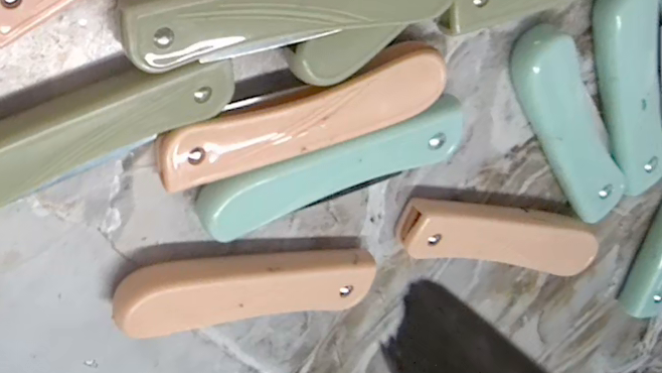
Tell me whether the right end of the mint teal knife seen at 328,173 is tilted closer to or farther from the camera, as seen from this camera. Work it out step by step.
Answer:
Ends: right 469,122; left 199,221
Axis, left to right (right, down, forward): (0.83, -0.34, 0.44)
Result: farther
